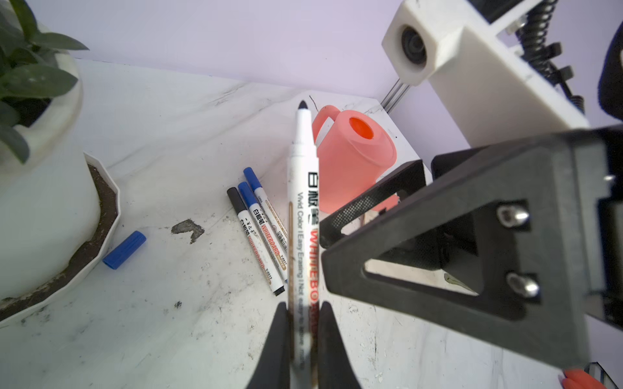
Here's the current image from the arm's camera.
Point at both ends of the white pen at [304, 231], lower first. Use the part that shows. [304, 388] and [303, 101]
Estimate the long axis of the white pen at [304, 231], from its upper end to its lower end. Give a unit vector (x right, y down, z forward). [0.01, 0.99, -0.10]
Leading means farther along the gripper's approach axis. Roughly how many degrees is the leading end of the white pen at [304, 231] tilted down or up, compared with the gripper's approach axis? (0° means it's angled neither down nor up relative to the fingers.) up by 57 degrees
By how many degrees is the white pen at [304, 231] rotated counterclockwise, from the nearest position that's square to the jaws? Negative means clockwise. 0
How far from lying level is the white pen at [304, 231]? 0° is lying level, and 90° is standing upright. 27 degrees
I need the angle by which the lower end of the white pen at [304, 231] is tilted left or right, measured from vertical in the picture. 0 degrees
